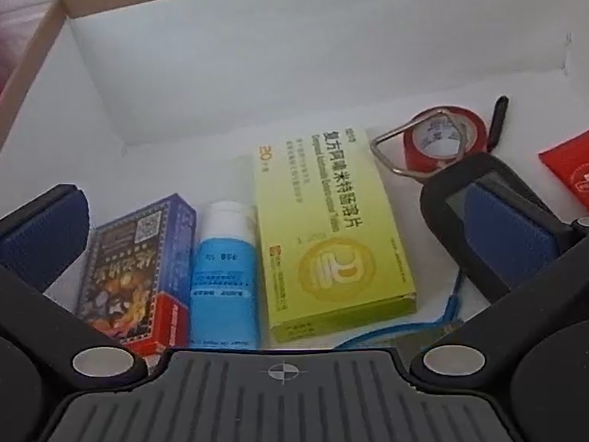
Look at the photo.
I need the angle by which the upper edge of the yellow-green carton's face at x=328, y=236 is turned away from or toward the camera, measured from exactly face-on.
36° away from the camera
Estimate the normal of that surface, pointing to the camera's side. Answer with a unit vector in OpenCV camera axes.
x=-0.19, y=-0.60, z=-0.78
